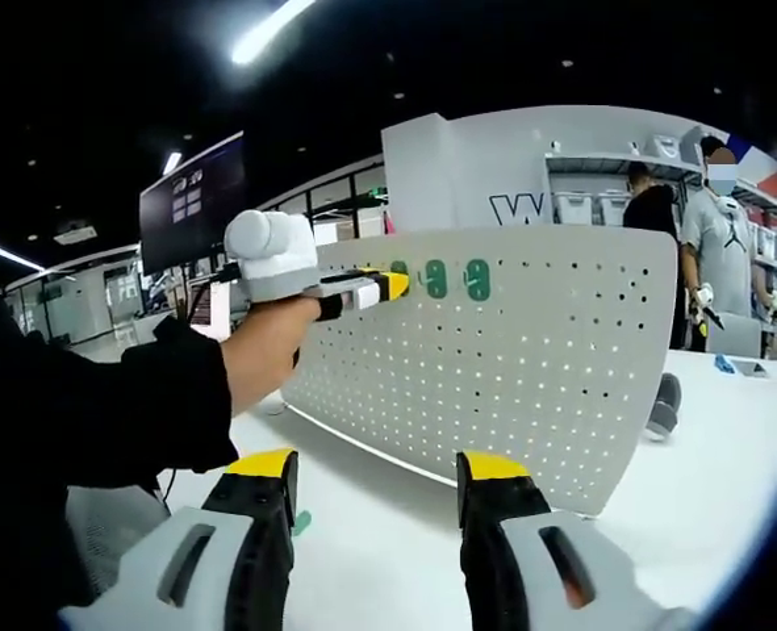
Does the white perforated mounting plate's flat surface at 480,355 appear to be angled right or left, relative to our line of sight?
Left
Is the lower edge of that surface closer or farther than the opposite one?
Farther
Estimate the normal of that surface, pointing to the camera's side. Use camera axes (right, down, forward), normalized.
x=-0.60, y=0.23, z=-0.76
